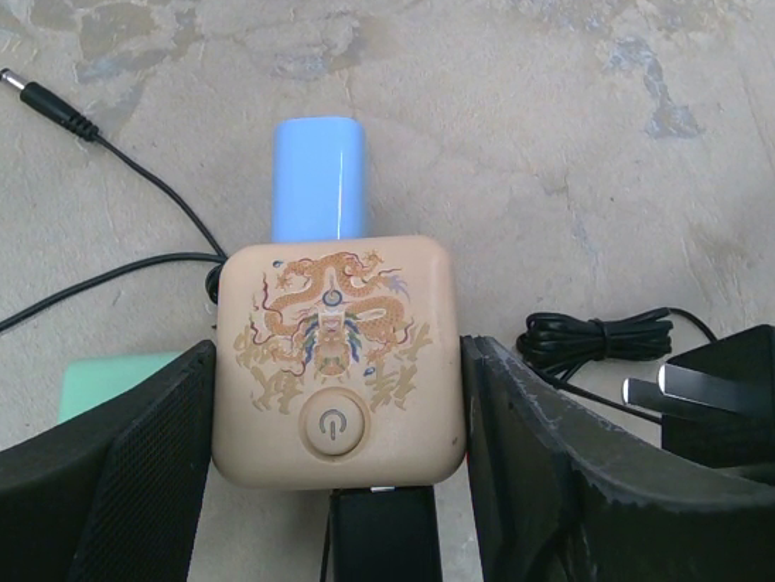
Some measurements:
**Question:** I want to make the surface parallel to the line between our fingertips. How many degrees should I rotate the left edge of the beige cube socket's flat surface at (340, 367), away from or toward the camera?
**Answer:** turn it toward the camera by 4°

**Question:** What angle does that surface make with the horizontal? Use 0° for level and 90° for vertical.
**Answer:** 18°

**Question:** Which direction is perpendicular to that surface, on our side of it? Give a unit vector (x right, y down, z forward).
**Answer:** x=-0.04, y=-0.24, z=-0.97

